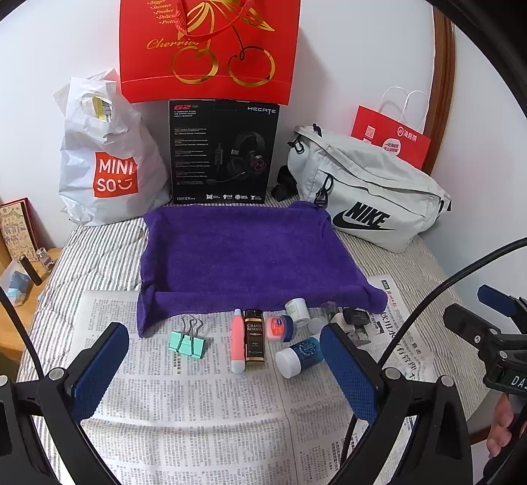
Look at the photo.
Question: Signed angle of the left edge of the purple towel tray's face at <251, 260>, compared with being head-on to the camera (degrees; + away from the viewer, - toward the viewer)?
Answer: -10

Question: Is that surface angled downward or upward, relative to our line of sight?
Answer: Up.

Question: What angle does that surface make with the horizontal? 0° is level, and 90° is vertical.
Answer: 1 degree.

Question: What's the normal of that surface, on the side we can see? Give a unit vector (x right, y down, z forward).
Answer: x=0.16, y=-0.75, z=-0.64

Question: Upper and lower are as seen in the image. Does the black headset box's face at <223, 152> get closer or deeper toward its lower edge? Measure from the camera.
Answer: Deeper.

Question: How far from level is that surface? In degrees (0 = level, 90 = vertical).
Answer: 89 degrees.

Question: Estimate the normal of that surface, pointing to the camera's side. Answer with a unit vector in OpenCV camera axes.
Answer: x=0.22, y=0.66, z=-0.71

